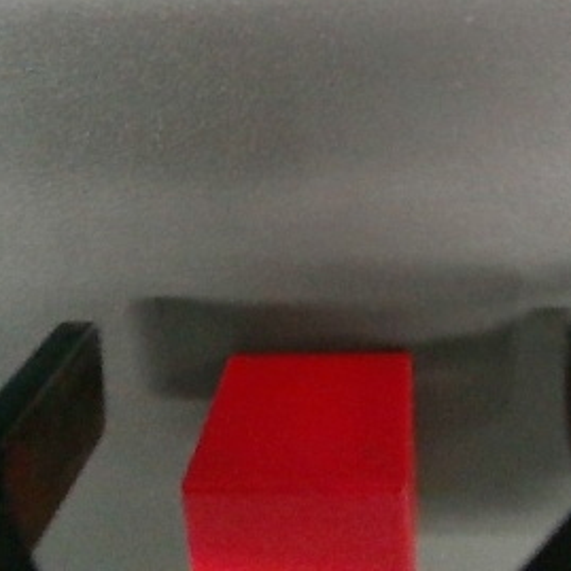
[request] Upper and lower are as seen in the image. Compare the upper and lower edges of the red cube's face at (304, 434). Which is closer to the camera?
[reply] The lower edge.
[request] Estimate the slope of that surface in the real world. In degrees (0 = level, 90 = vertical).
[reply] 86 degrees.
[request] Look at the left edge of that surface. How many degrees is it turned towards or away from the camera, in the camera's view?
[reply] Away from the camera by 6 degrees.
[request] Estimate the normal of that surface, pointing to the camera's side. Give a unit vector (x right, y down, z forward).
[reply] (-0.07, -0.86, -0.50)
